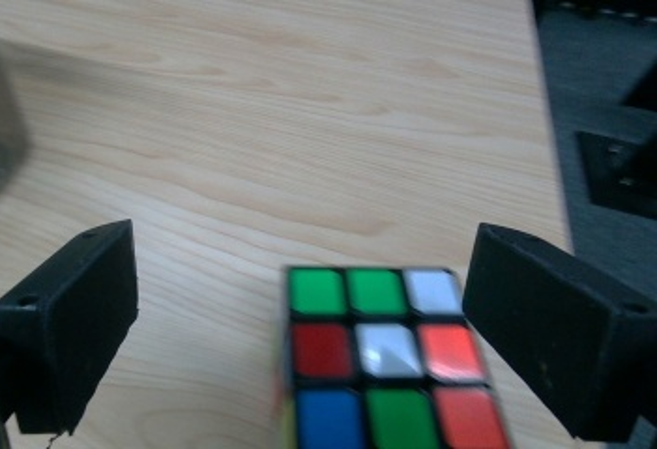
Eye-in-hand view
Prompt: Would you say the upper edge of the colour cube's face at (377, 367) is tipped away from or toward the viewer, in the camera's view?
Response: away

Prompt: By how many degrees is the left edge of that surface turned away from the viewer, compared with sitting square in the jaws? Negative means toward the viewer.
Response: -1

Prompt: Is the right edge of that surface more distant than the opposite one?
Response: yes

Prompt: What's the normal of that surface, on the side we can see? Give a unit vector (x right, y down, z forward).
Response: x=0.17, y=-0.61, z=-0.78

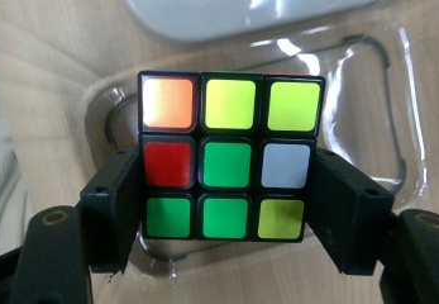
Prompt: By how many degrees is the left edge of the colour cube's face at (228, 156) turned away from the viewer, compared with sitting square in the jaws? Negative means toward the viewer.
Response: 1

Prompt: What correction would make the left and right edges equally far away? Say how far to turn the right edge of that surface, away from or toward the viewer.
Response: turn it toward the viewer by 6°

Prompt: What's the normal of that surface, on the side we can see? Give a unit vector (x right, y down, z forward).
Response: x=0.07, y=0.20, z=-0.98

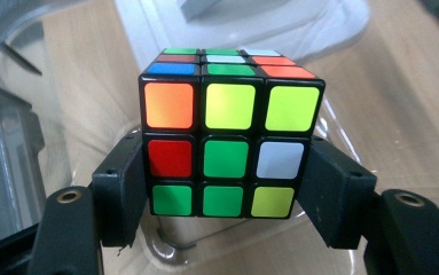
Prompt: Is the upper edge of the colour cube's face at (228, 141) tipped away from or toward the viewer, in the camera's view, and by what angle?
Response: toward by 22°

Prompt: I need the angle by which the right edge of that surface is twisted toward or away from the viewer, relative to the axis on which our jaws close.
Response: toward by 1°

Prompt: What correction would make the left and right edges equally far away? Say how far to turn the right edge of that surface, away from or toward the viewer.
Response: turn it toward the viewer by 7°

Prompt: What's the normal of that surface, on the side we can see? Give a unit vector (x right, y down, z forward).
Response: x=0.08, y=0.36, z=-0.93

